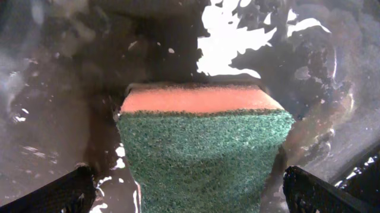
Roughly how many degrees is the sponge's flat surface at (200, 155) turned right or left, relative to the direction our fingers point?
3° right
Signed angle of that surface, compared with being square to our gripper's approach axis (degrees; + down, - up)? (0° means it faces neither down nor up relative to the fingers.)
2
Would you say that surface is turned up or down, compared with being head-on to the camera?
down
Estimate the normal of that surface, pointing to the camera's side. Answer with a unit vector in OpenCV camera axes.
[0.05, 0.47, -0.88]
